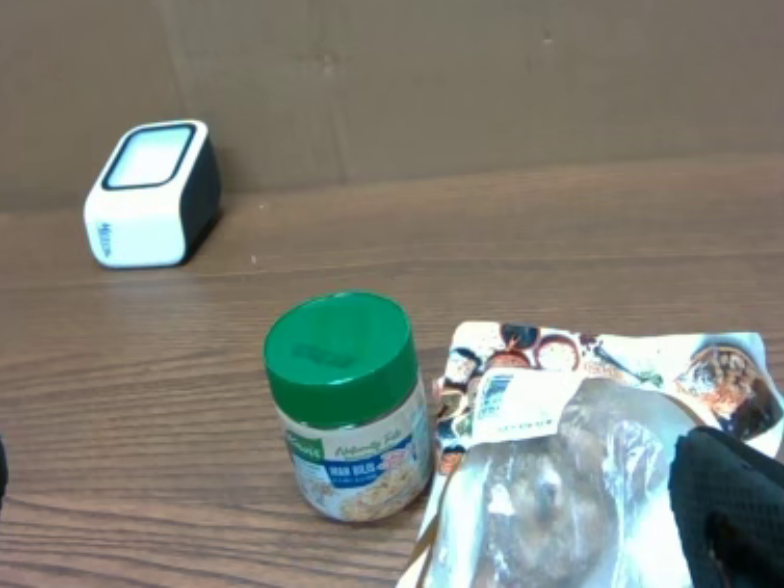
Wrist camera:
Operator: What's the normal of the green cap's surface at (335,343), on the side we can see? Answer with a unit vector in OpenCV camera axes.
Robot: x=-0.16, y=-0.78, z=-0.60
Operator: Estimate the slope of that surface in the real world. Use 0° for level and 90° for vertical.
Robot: 5 degrees
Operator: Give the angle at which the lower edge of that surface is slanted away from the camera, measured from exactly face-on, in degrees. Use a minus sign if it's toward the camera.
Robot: -49
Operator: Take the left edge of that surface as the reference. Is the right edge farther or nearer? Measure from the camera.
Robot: nearer
